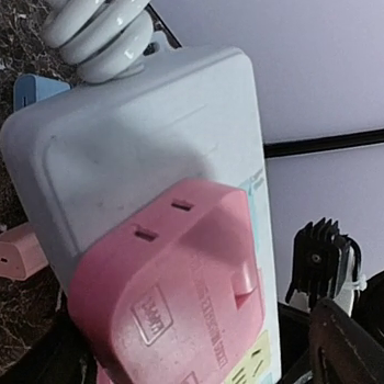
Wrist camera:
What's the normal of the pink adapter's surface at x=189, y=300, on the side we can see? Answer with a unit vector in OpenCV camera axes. (0.75, 0.20, -0.63)
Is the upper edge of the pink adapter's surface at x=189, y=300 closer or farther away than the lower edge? closer
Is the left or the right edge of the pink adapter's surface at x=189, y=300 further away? the right edge
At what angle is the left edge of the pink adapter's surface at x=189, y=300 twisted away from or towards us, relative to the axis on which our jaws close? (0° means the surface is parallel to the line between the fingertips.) towards us by 50 degrees
